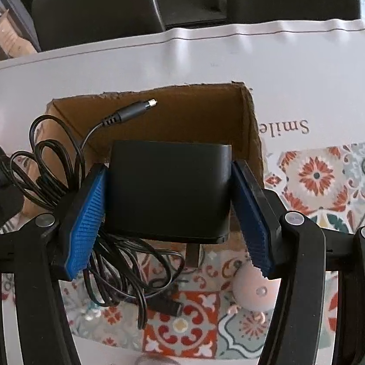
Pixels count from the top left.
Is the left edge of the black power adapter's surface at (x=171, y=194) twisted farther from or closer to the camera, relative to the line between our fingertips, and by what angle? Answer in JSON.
{"direction": "farther", "degrees": 8}
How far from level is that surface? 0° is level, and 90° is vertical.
22°
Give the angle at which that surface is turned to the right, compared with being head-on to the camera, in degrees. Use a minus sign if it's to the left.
-7
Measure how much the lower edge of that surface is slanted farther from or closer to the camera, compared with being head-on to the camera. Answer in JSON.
{"direction": "farther", "degrees": 4}
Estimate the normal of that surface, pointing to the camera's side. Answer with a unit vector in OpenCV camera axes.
(-0.07, 0.03, -1.00)
